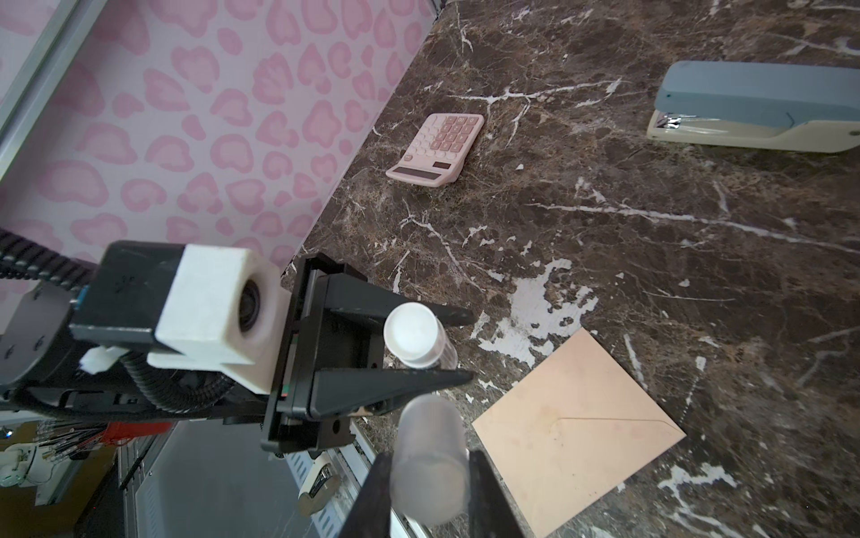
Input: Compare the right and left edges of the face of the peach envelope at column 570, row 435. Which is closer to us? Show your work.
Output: Normal (right, down, forward): [-0.52, -0.31, -0.80]
Result: The right edge.
